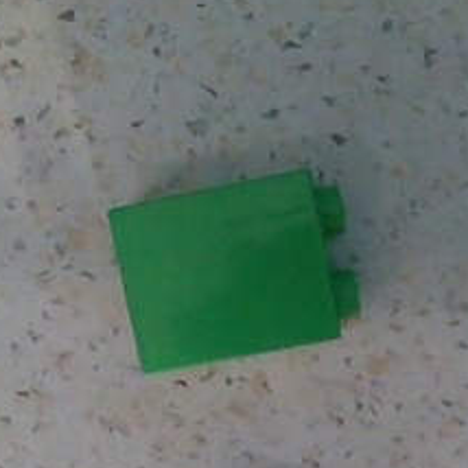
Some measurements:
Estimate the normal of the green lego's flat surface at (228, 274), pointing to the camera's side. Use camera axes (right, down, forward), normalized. [-0.09, -0.05, -1.00]
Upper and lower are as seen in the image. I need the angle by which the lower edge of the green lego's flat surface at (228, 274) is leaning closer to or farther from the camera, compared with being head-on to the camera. 0 degrees
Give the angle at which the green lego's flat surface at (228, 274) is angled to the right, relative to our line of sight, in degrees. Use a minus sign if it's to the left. -5
